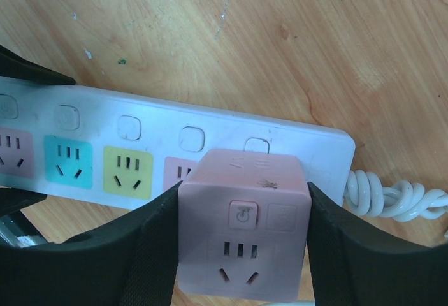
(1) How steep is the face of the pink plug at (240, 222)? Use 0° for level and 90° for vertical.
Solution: 4°.
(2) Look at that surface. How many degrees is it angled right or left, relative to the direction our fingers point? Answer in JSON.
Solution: {"direction": "left", "degrees": 2}
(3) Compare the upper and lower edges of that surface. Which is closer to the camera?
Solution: Upper.
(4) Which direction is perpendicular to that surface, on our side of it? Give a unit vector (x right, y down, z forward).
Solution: [-0.15, 0.18, -0.97]
